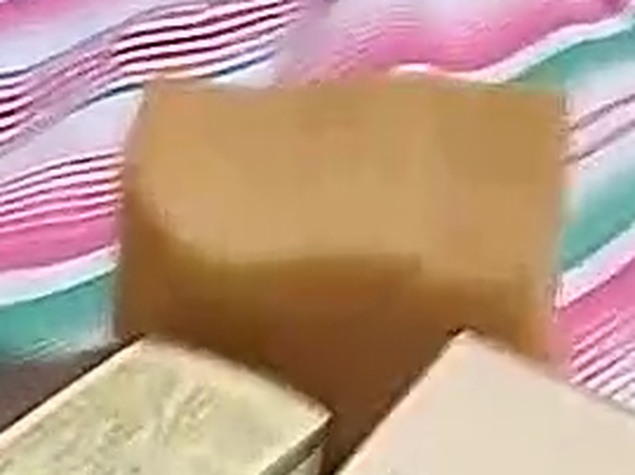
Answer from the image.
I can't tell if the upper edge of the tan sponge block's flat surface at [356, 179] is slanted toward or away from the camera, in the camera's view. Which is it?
away
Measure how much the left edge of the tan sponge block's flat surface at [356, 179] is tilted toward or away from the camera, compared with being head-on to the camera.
3° away
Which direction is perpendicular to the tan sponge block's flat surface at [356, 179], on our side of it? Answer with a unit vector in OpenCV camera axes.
x=-0.06, y=-0.63, z=-0.78
